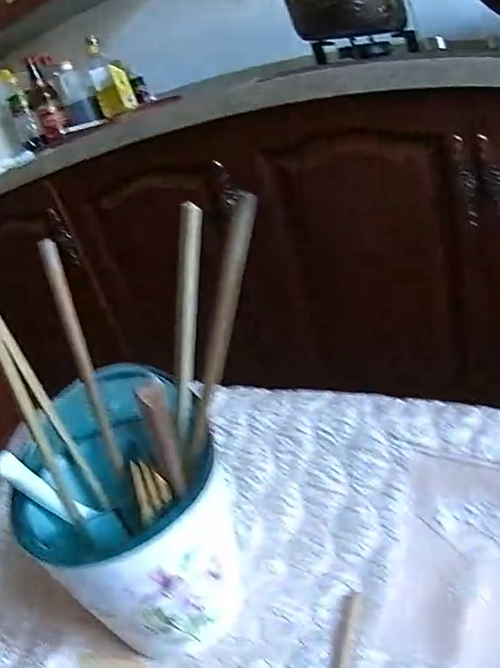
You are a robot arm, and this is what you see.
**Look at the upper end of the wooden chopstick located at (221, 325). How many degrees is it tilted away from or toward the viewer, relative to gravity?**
toward by 6°

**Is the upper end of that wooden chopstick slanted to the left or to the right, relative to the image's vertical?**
right

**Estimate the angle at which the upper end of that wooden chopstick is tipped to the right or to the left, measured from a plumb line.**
right by 26°

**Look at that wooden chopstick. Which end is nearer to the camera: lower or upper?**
upper

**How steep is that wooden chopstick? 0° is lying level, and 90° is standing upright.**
64°

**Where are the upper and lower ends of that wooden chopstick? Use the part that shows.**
(249, 192) and (194, 459)

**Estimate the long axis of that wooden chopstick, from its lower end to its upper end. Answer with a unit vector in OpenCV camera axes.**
[0.21, -0.88, -0.44]

